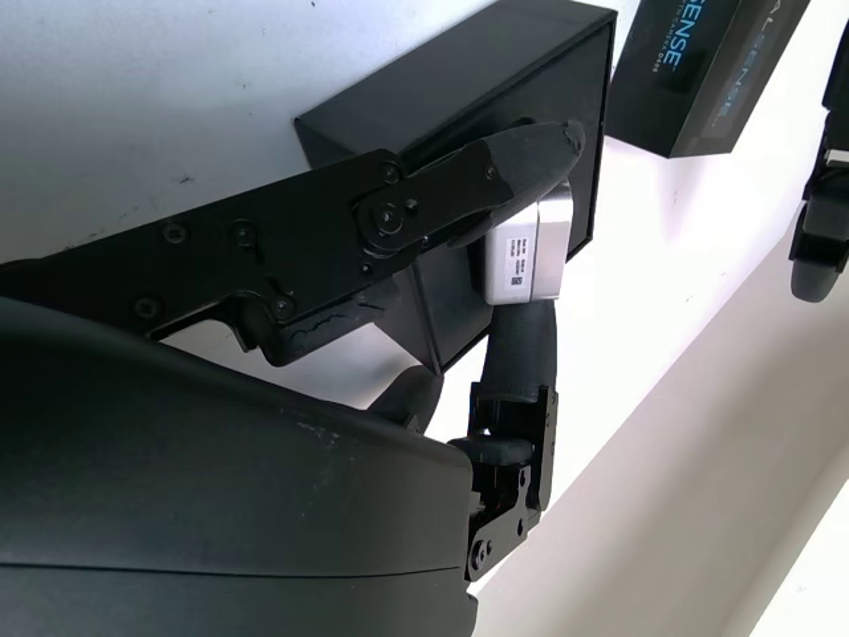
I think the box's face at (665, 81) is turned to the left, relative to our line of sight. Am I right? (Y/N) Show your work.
Normal (right, down, forward): [-0.66, 0.30, -0.69]
Result: Y
